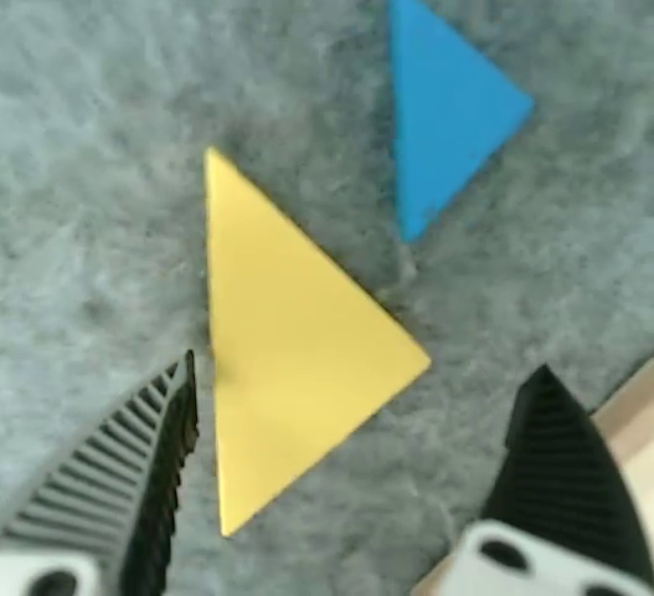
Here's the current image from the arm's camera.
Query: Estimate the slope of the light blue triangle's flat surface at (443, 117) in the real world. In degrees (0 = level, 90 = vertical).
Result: 2°.
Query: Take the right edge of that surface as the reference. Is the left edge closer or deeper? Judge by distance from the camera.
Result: Closer.
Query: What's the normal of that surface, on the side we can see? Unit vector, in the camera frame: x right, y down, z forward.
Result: (0.19, 0.33, -0.93)
